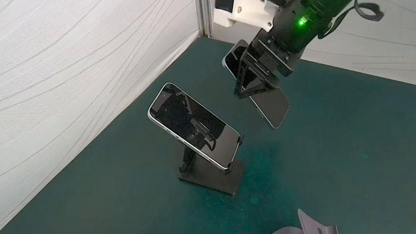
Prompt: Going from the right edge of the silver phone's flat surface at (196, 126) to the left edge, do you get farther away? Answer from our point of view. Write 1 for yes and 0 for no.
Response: 0

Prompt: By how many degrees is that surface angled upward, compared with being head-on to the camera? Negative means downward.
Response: 27

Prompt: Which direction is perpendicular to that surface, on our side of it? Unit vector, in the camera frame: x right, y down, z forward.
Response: [0.47, -0.44, -0.76]

